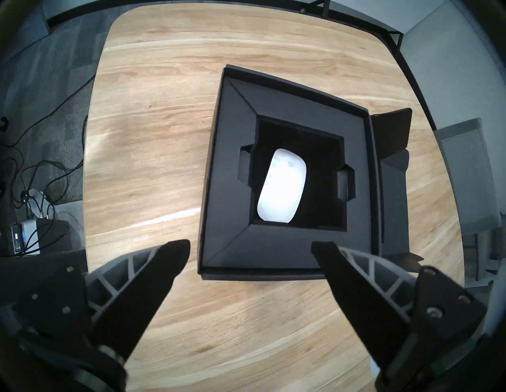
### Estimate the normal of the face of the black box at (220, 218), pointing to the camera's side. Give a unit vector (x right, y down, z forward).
(0.30, -0.16, -0.94)

